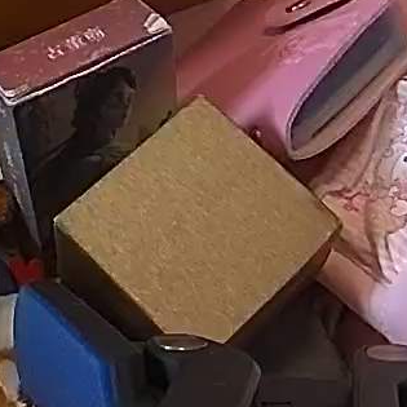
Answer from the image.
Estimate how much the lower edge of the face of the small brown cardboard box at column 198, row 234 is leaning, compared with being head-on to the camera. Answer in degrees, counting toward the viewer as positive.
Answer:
26
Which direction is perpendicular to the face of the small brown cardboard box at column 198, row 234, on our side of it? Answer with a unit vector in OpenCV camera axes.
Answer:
[0.21, -0.46, -0.86]
